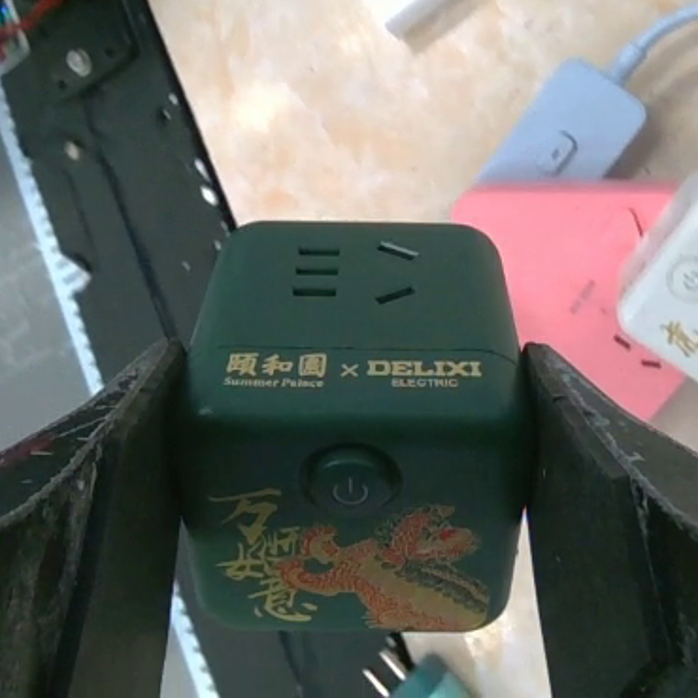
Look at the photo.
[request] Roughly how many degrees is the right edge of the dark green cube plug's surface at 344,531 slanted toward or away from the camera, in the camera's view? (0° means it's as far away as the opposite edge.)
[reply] Toward by 3 degrees.
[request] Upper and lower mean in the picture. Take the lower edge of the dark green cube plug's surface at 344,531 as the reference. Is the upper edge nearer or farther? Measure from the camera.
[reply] Nearer.
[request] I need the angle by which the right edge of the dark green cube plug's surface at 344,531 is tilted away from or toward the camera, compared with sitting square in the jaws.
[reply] 0 degrees.
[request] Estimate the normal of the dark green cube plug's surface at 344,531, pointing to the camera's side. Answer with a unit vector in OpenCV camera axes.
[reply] (-0.03, 0.55, -0.83)
